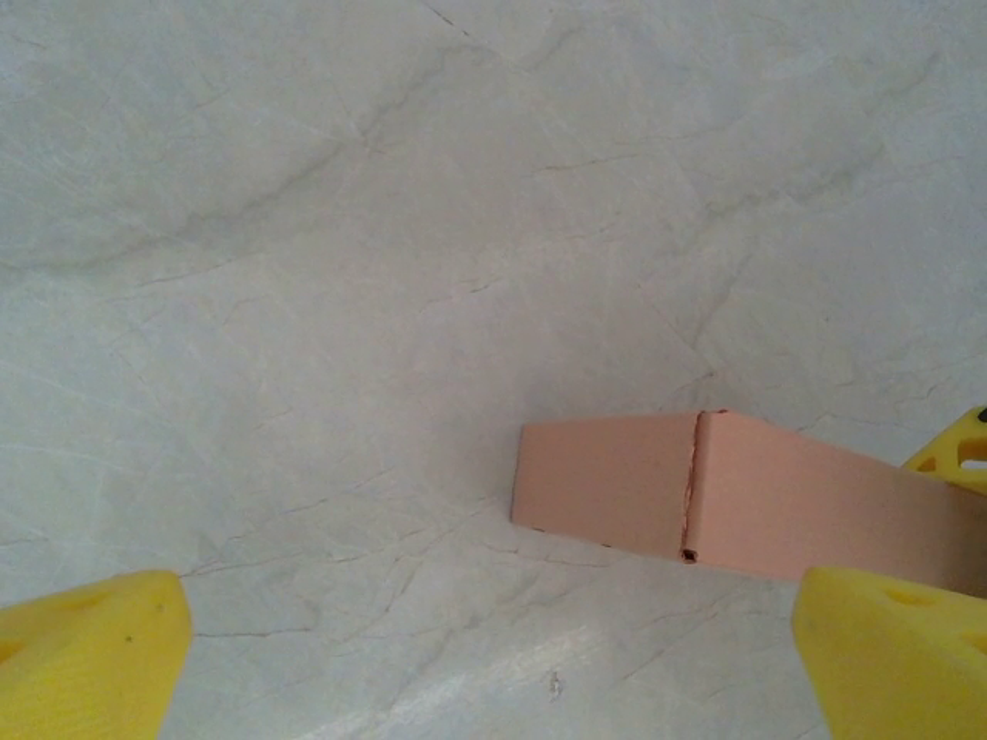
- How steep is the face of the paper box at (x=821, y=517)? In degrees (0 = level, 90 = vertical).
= 2 deg
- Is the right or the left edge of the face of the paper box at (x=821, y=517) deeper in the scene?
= right
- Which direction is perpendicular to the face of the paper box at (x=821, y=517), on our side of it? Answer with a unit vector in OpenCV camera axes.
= x=0.43, y=-0.10, z=-0.90
